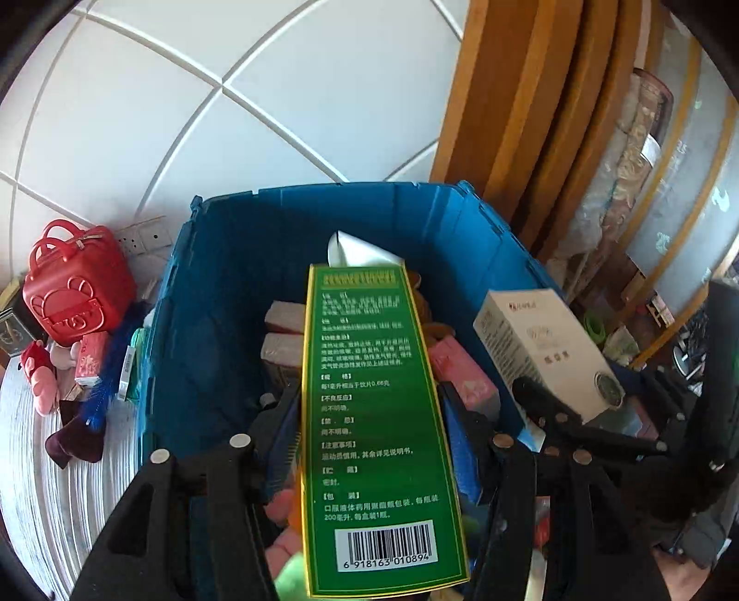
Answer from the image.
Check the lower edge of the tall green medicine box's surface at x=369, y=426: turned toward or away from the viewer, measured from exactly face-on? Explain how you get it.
Normal (right, down, forward): [0.05, -0.75, -0.66]
Result: Toward the viewer.
